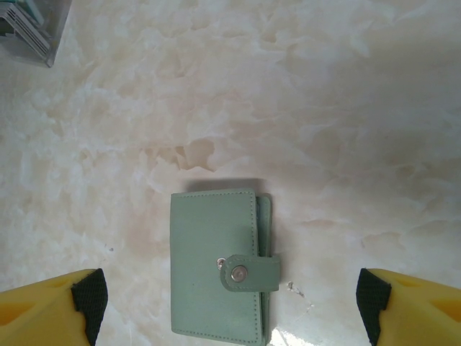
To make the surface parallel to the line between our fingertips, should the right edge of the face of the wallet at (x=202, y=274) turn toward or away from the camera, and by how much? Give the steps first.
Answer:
Normal (right, down, forward): x=-0.43, y=-0.09, z=-0.90
Line between the fingertips: x=1.00, y=0.00, z=0.00
Result: turn it away from the camera by 26°
